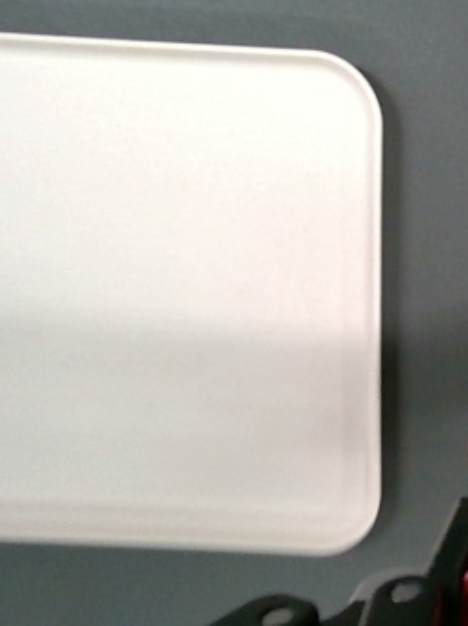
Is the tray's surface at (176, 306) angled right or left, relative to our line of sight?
Left
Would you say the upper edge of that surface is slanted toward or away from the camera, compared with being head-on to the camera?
Toward
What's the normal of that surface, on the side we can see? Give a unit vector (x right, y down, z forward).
(-0.43, 0.16, -0.89)
